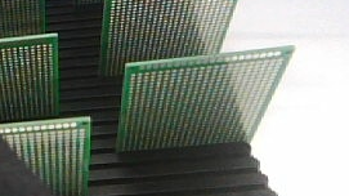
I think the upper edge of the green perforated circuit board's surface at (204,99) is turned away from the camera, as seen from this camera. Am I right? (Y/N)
N

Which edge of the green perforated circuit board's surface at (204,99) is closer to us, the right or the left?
left

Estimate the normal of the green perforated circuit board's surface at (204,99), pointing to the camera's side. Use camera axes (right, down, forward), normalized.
x=0.26, y=0.80, z=-0.54

